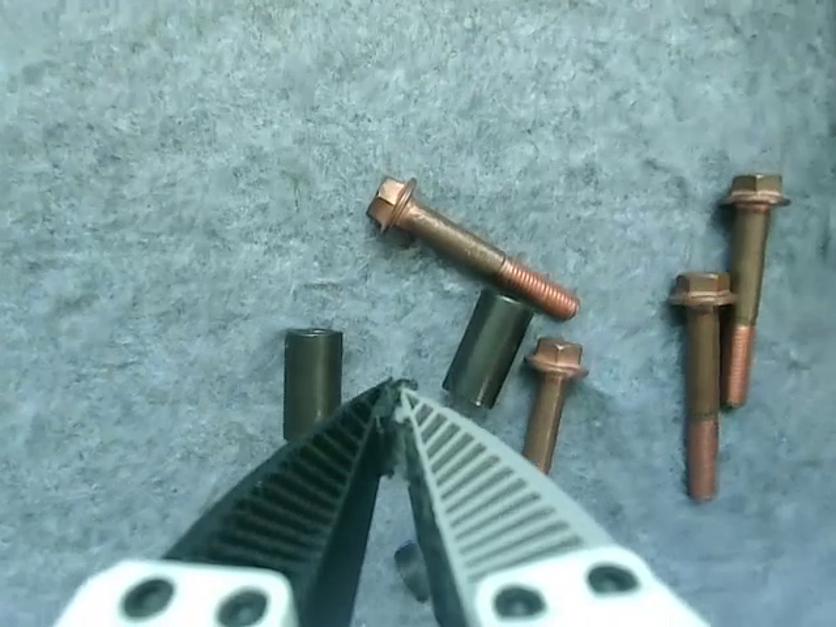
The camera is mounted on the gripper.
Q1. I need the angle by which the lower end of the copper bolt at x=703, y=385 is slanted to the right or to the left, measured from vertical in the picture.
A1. 0 degrees

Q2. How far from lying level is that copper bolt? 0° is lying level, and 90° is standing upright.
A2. 7 degrees

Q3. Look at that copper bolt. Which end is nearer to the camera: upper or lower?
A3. the upper end

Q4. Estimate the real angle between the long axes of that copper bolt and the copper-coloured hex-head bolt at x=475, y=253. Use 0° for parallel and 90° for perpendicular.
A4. 57 degrees

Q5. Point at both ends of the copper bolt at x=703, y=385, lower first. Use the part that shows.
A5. x=702, y=501 and x=704, y=273

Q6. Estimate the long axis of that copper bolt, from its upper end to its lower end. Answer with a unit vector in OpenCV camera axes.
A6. x=0.06, y=0.99, z=0.13

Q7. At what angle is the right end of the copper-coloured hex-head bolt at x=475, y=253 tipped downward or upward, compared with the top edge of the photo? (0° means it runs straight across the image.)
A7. downward by 30 degrees

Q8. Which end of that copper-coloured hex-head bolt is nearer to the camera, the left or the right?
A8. the left end

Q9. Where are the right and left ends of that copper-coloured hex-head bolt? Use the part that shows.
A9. x=576, y=312 and x=375, y=194

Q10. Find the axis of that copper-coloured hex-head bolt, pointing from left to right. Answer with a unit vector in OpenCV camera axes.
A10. x=0.86, y=0.48, z=0.16

